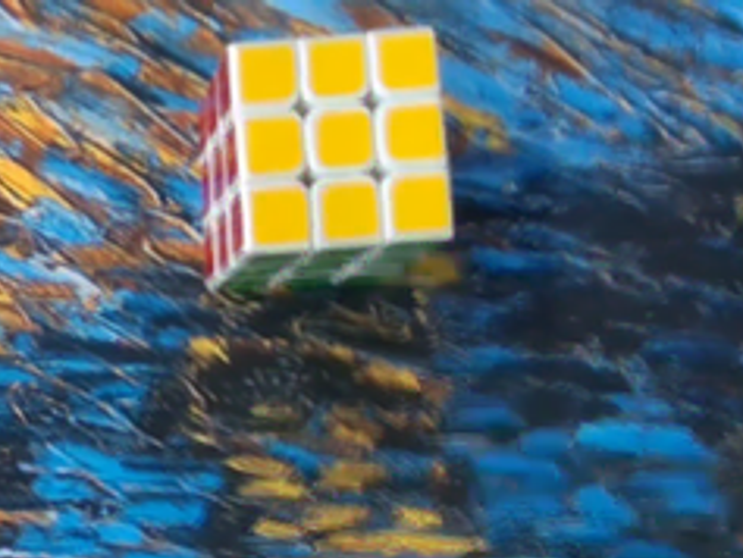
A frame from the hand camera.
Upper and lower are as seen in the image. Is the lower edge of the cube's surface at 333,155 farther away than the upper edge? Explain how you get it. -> Normal (right, down, forward): (0.27, -0.19, -0.94)
Result: No.
